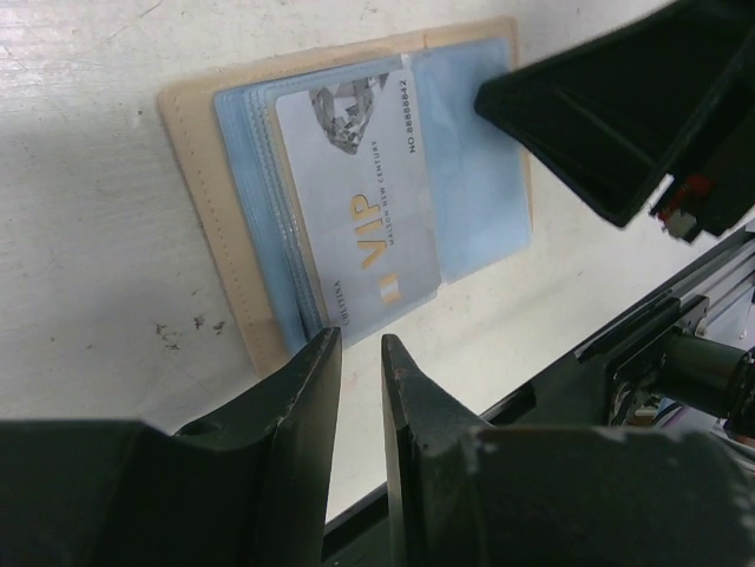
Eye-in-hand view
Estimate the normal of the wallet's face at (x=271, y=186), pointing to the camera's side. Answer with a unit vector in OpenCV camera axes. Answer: x=0.49, y=0.25, z=-0.83
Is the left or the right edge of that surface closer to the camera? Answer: left
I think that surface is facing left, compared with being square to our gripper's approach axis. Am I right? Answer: no
